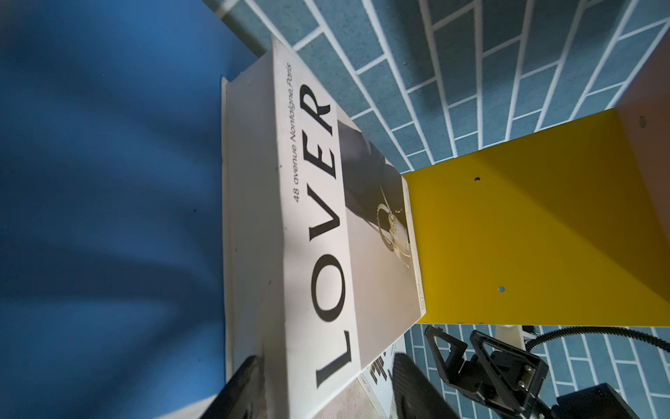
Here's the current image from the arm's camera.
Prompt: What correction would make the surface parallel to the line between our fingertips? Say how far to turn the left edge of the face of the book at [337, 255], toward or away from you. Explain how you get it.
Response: Normal (right, down, forward): (0.85, -0.22, -0.48)
Line between the fingertips: (1.00, 0.00, 0.05)
Result: turn it away from me by 56 degrees

